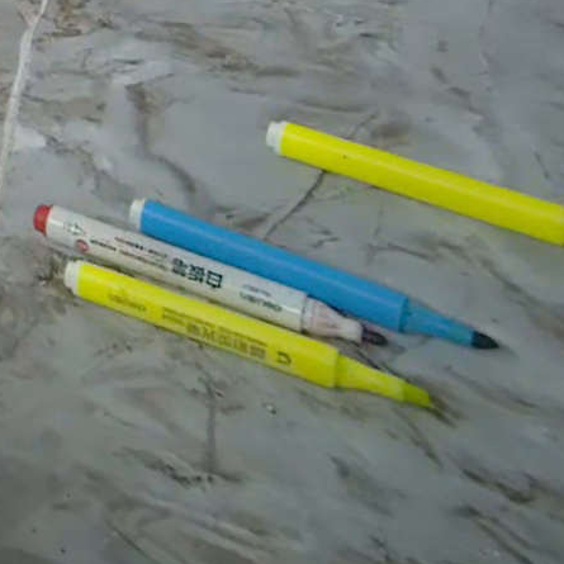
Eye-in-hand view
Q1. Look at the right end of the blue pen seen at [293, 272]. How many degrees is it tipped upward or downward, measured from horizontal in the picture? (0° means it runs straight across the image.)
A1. downward by 21°

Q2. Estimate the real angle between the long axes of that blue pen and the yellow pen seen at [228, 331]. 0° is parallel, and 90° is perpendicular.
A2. 6°

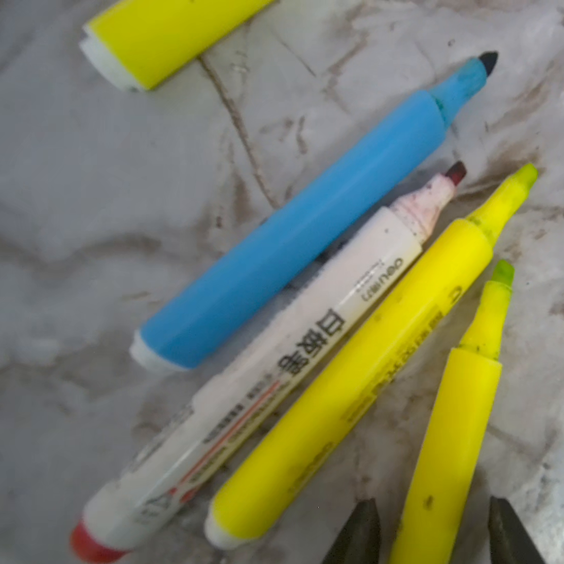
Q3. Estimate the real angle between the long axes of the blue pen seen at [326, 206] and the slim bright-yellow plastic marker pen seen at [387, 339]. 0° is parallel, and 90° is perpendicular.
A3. 6°

